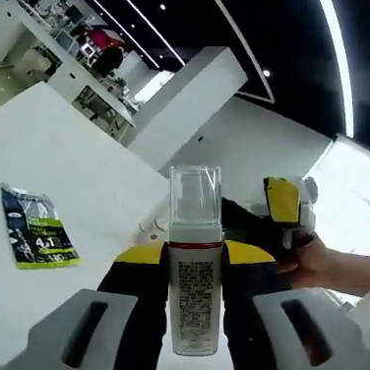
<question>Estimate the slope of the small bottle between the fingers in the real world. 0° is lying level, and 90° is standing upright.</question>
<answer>44 degrees</answer>
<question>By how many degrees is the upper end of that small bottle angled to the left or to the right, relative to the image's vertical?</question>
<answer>1 degree left</answer>
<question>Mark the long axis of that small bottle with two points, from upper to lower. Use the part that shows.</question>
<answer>(194, 167) and (196, 355)</answer>
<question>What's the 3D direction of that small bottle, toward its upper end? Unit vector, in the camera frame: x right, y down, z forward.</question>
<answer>x=-0.01, y=-1.00, z=0.05</answer>
